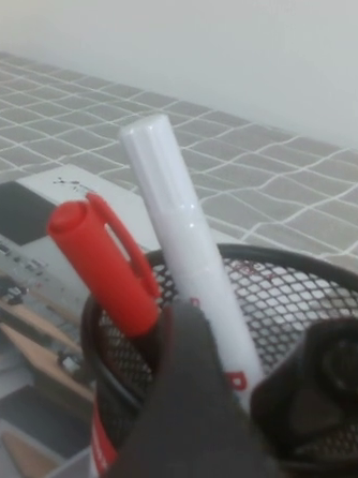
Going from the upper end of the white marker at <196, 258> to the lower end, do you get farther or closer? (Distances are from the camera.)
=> farther
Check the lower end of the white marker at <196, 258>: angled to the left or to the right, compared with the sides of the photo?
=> right
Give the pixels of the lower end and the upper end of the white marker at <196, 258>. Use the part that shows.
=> <259, 404> and <137, 122>
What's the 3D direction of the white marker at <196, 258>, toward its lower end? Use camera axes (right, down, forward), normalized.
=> x=0.37, y=0.87, z=0.34
